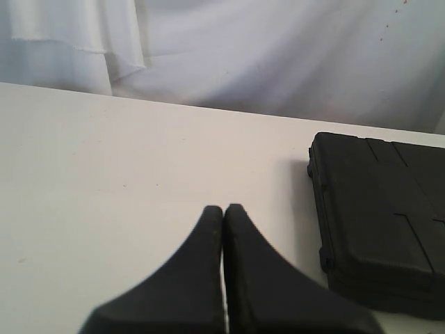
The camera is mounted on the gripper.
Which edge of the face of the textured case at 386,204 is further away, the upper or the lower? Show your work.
Normal (right, down, forward): (0.07, -0.84, -0.53)
Result: upper
